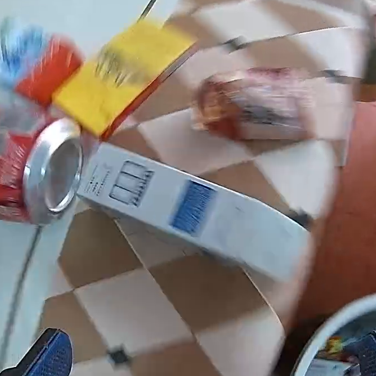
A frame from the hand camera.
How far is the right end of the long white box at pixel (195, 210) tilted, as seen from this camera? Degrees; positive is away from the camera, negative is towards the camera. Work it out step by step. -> Ends: right (303, 257); left (86, 165)
Axis, left to right (right, down, forward): [0.92, 0.39, -0.08]
Result: -3
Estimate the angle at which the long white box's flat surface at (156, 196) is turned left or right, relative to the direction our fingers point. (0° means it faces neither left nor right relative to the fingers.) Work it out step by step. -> Normal (right, down, forward): [-0.06, -0.23, -0.97]
Fingers: [0.08, -0.13, 0.99]
Result: right by 1 deg
